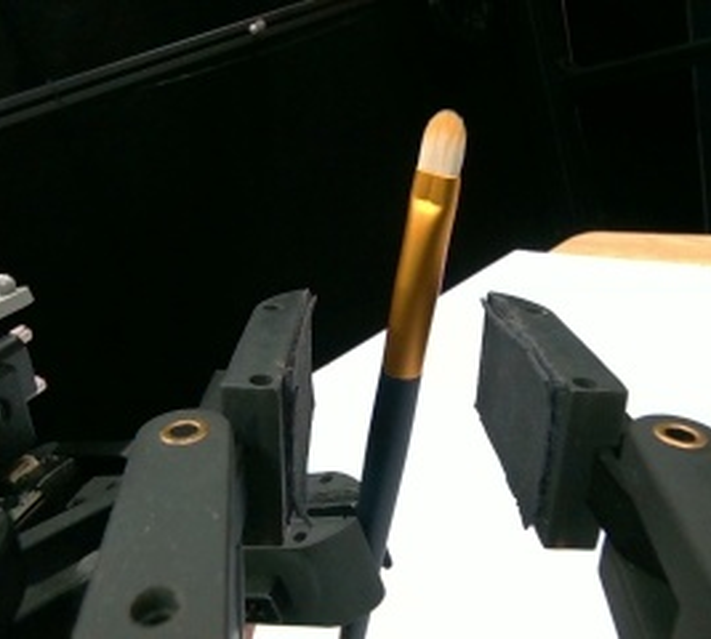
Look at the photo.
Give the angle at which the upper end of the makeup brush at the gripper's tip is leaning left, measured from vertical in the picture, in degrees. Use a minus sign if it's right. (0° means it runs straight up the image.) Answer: -11
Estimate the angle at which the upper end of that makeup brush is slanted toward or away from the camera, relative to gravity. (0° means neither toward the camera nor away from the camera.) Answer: Toward by 8°.
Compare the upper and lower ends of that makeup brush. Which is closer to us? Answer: Upper.
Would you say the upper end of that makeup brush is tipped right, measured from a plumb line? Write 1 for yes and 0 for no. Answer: 1
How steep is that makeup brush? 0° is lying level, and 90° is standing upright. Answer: 62°.
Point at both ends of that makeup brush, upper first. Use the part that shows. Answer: column 454, row 111 and column 364, row 559
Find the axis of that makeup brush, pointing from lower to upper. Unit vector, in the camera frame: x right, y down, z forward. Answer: (0.13, -0.88, -0.45)
